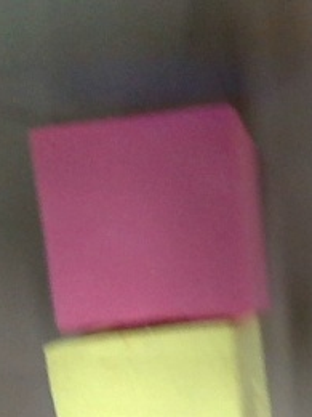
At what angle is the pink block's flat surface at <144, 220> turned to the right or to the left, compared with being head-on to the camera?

16° left

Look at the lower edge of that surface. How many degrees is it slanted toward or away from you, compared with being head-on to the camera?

6° toward

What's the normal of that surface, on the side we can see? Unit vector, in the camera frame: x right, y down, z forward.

x=-0.26, y=-0.12, z=-0.96

